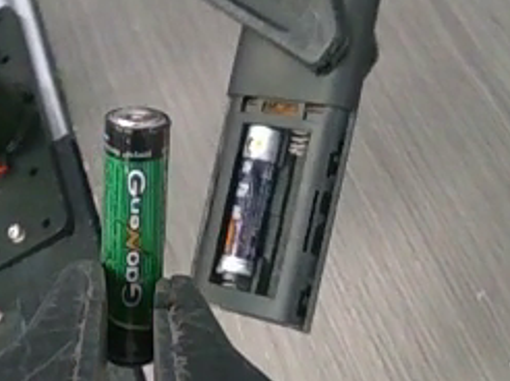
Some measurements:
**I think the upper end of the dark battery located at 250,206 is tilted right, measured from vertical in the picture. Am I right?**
yes

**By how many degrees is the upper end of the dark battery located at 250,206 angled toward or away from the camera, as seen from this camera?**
away by 4 degrees

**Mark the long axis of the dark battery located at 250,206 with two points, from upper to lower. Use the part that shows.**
266,125 and 234,287

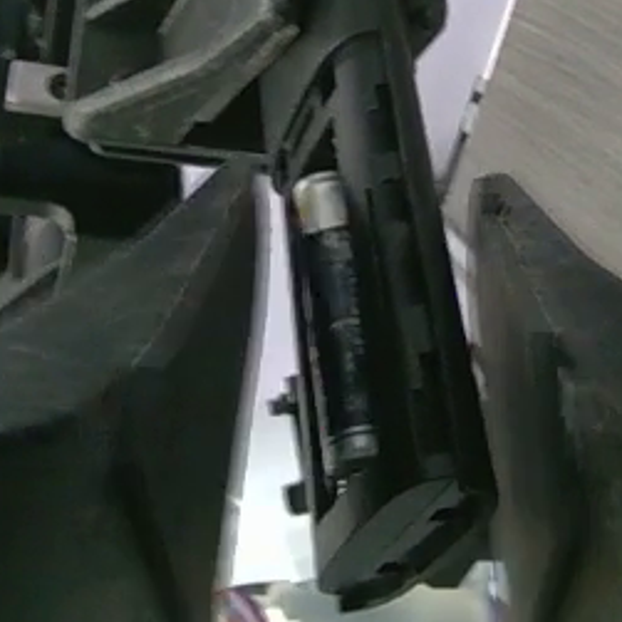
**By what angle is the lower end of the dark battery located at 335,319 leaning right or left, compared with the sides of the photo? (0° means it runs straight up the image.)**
right by 7 degrees

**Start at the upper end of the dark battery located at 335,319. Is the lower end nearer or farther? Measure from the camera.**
nearer

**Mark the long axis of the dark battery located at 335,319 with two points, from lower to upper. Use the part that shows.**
354,472 and 318,174

